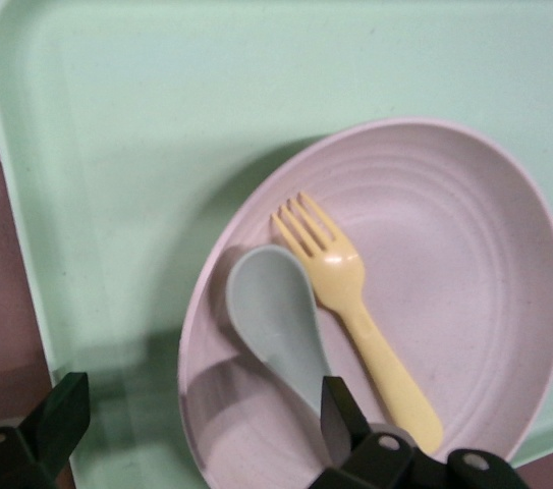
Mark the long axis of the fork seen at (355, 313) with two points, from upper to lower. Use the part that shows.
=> (293, 196) and (430, 452)
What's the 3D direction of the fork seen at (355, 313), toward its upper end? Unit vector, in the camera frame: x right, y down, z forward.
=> x=-0.47, y=-0.84, z=-0.27
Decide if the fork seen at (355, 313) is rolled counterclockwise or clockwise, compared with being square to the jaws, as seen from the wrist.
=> Counterclockwise
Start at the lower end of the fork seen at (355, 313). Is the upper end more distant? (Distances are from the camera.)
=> Nope
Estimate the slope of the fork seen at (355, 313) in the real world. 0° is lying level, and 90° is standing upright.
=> 2°
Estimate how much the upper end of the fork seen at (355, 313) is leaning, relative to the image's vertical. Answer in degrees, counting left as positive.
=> 28
